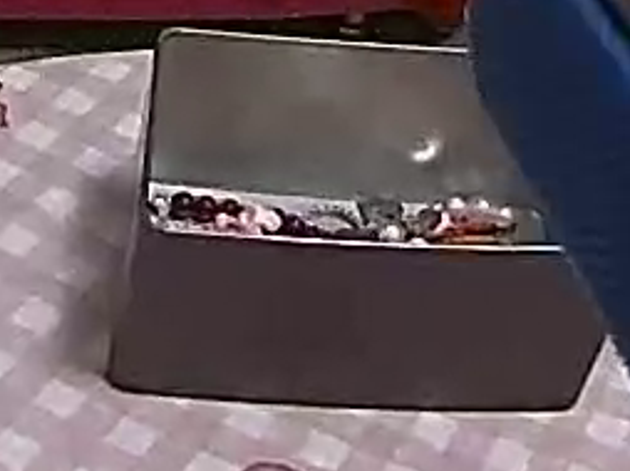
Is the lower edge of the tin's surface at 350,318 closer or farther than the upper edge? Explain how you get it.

Normal (right, down, forward): (0.04, 0.68, -0.73)
Result: Farther

